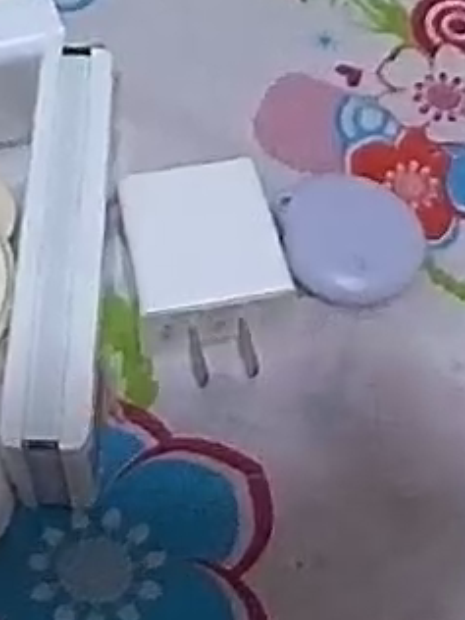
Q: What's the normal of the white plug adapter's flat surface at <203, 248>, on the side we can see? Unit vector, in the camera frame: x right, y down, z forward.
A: [0.04, -0.50, -0.87]
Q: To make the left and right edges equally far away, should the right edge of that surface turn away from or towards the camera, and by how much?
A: Turn it towards the camera by 2°.
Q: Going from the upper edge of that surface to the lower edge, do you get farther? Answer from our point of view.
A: No.
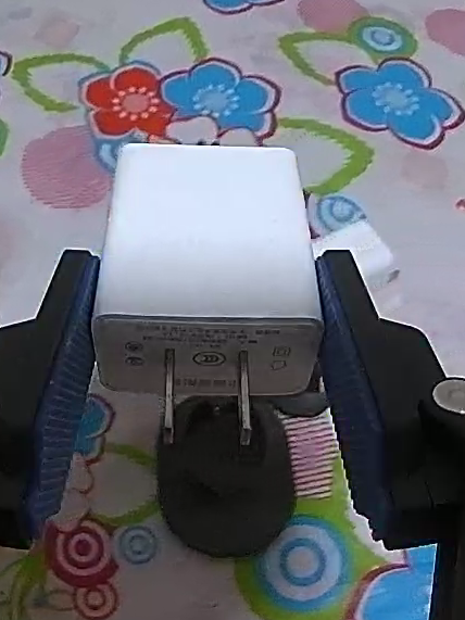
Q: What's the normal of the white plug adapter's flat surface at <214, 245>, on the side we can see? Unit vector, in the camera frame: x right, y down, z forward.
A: [0.05, -0.56, -0.83]
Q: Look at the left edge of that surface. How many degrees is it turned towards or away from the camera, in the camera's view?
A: Towards the camera by 2°.
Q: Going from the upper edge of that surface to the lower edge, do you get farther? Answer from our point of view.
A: No.
